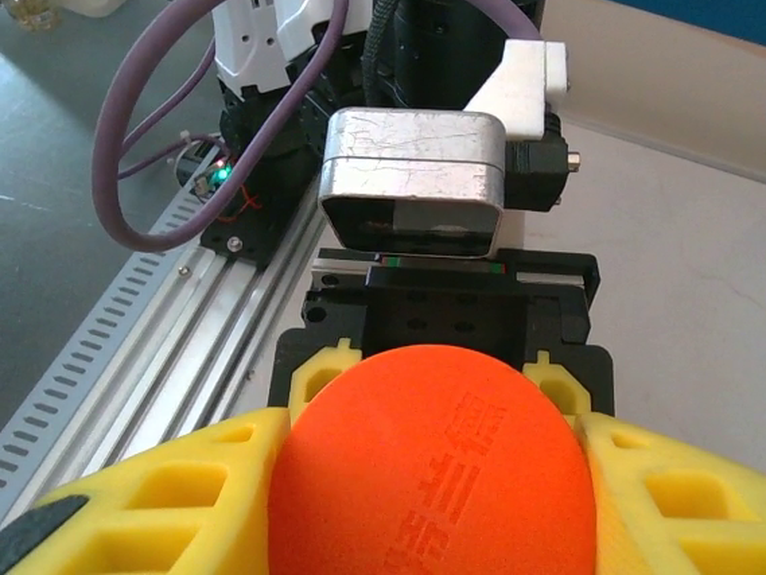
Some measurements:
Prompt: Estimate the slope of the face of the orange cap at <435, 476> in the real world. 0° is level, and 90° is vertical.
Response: 7 degrees

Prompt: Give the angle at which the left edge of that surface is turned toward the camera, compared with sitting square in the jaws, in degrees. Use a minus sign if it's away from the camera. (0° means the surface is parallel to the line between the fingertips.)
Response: 3

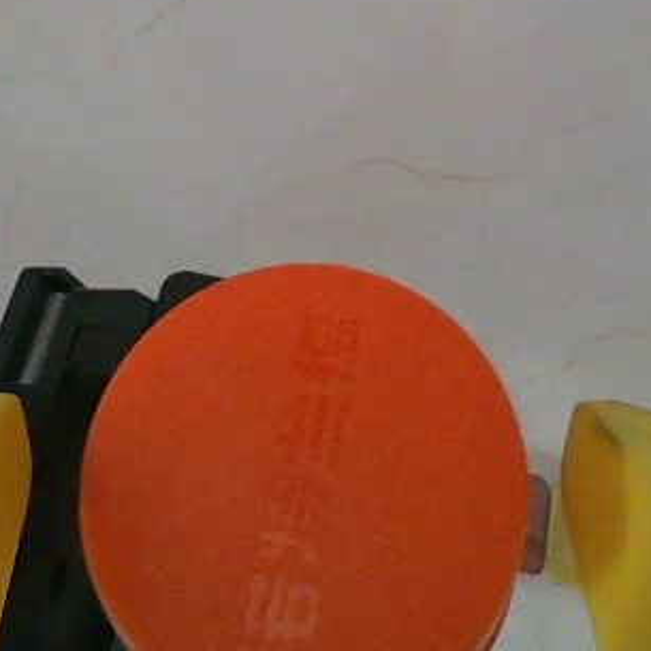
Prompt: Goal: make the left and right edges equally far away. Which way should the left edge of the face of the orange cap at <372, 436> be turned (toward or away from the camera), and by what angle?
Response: turn it 3 degrees toward the camera

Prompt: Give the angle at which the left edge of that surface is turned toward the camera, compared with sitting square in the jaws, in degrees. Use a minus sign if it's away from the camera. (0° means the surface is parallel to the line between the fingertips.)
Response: -8

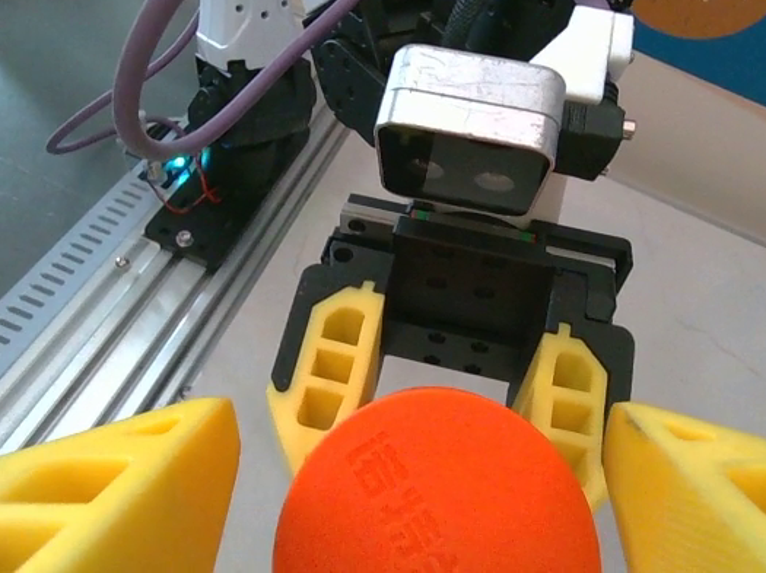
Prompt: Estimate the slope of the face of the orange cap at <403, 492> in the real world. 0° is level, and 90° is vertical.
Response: 27 degrees

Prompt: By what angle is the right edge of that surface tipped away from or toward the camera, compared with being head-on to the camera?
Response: 4 degrees toward the camera

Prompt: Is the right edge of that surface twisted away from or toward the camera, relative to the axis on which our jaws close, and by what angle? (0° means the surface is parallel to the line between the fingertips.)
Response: 3 degrees toward the camera

